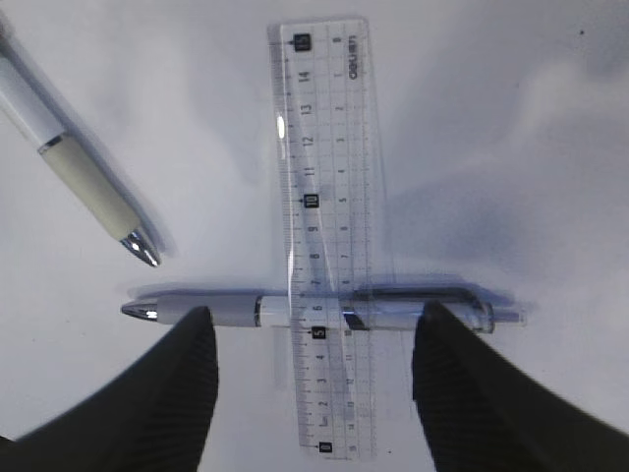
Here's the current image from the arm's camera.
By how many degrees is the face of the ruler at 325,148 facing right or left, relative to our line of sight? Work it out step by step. Normal (right, down, forward): [-0.13, 0.42, -0.90]
Result: 7° left
